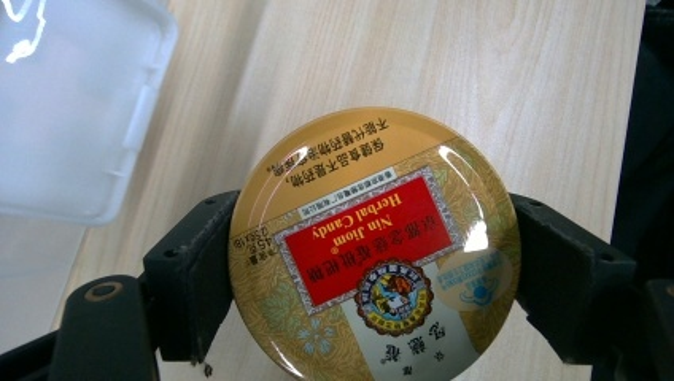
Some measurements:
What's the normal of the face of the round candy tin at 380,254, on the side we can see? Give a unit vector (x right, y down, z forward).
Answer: (0.02, -0.04, -1.00)
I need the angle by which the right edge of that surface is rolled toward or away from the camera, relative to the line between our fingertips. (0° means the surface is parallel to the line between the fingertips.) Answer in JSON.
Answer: {"direction": "away", "degrees": 1}
